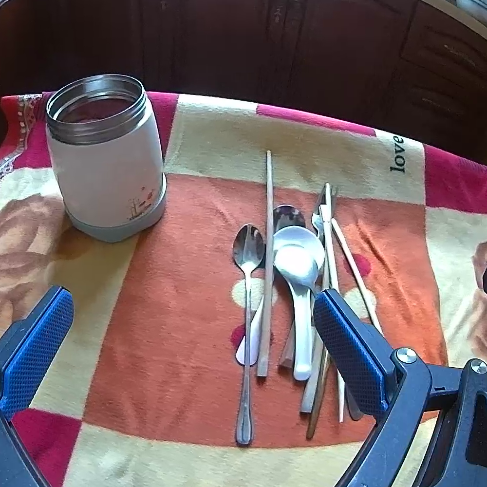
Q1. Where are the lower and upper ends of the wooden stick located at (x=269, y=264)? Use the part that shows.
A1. (x=261, y=377) and (x=268, y=151)

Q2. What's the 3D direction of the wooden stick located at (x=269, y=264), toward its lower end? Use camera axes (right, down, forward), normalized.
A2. (-0.05, 0.89, -0.45)

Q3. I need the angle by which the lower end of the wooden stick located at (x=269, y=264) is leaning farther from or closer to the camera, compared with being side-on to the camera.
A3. 27 deg closer to the camera

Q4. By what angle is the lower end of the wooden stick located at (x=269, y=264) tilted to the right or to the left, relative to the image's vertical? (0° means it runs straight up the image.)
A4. 2 deg to the left

